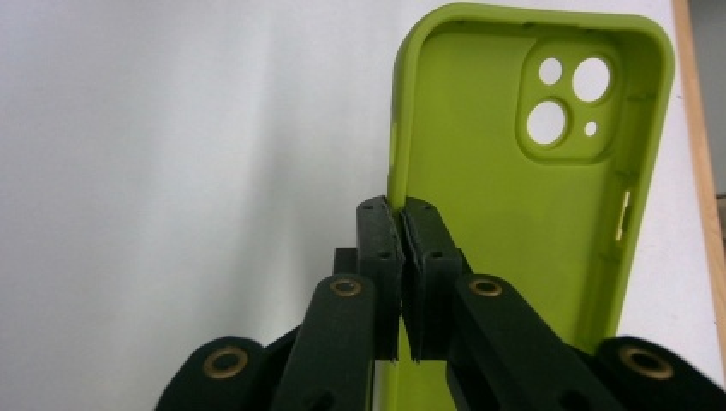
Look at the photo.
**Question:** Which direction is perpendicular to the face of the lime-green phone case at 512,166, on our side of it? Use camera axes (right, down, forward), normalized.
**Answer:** x=-0.05, y=0.25, z=-0.97

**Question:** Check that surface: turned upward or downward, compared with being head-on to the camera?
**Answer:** Downward

